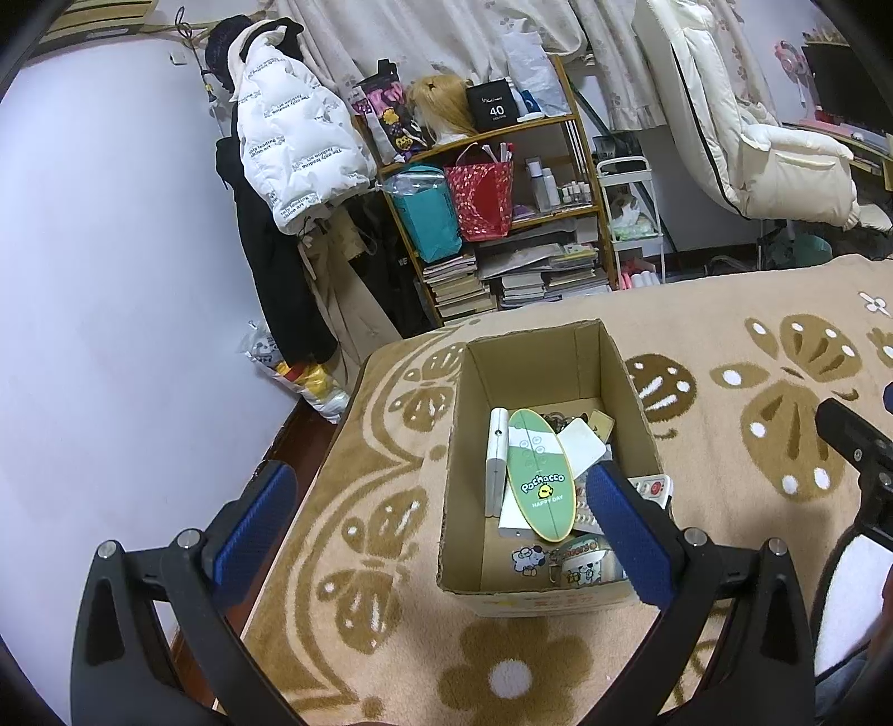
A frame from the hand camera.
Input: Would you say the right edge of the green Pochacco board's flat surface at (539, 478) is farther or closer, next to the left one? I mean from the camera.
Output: Closer.
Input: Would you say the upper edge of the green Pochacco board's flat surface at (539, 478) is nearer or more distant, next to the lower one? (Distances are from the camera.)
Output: More distant.
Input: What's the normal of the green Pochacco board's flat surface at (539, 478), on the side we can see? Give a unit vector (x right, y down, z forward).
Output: x=-0.35, y=-0.72, z=-0.60
